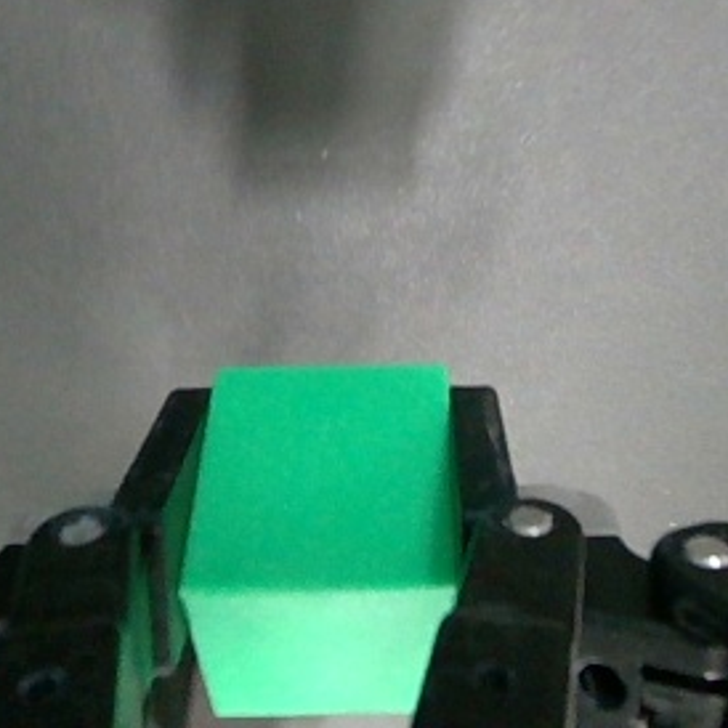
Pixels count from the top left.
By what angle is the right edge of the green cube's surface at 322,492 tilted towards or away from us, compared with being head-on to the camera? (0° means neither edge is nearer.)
Towards by 5°

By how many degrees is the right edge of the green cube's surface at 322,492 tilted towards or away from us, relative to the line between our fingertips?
0°

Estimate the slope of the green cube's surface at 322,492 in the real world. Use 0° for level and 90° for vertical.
86°

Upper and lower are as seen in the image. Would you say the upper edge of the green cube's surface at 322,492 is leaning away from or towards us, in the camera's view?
Away

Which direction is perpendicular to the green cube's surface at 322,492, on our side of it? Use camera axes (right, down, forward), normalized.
(-0.04, -0.65, -0.76)

